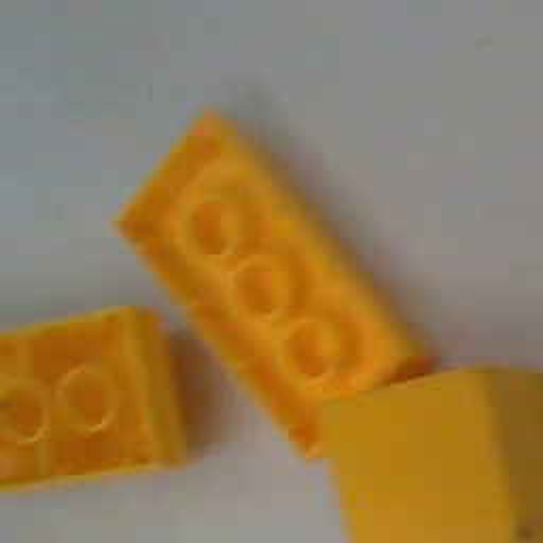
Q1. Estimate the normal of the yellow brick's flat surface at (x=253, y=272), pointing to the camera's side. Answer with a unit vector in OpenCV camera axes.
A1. x=-0.62, y=-0.06, z=-0.78

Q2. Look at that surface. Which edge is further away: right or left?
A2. Left.

